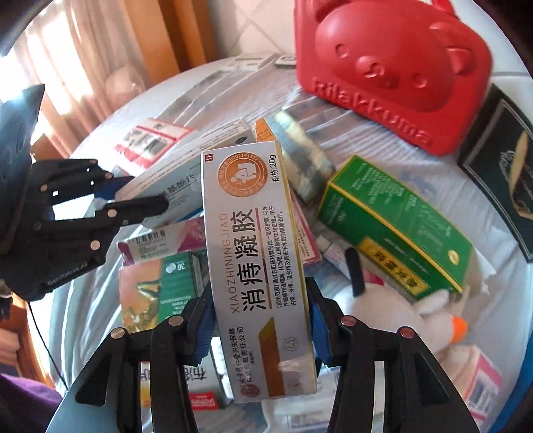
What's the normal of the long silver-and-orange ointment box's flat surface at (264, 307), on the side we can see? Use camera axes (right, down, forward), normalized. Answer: x=0.08, y=-0.30, z=-0.95
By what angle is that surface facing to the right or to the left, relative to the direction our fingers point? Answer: Right by 4 degrees.
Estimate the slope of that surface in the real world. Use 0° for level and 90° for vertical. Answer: 14 degrees.
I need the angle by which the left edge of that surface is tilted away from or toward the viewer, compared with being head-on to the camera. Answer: Toward by 4 degrees.
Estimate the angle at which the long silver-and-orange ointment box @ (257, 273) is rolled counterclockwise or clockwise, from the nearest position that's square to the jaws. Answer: CCW by 9 degrees.
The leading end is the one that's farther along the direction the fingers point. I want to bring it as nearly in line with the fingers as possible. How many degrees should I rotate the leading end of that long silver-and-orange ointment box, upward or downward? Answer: Turn it down by 62 degrees.
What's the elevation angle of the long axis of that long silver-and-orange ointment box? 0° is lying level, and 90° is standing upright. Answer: 14 degrees.
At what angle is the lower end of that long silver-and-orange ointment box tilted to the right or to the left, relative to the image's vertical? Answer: Right by 7 degrees.
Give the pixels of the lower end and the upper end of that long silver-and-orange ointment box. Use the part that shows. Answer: (275, 400) and (241, 143)
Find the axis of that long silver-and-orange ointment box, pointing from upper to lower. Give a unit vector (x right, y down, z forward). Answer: x=0.13, y=0.95, z=-0.26
